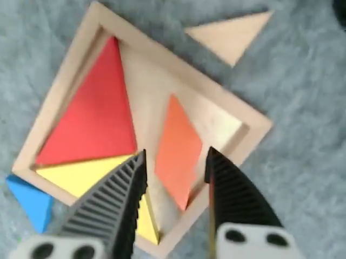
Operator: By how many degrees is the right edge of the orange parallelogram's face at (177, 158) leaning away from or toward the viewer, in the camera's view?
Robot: 5° toward the viewer
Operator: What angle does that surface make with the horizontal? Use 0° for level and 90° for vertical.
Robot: 2°
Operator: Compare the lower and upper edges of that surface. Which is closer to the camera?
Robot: The upper edge
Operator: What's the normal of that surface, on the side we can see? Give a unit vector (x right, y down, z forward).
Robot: (-0.09, 0.28, -0.95)
